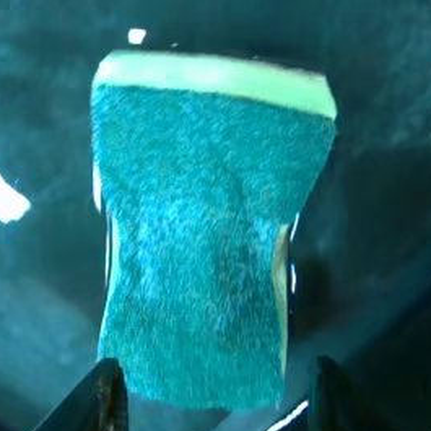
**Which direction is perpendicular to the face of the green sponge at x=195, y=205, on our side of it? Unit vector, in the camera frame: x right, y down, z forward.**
(-0.05, 0.42, -0.90)

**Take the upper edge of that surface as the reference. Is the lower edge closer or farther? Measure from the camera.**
Farther.

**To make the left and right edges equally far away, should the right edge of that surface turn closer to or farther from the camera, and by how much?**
Turn it 5° farther from the camera.

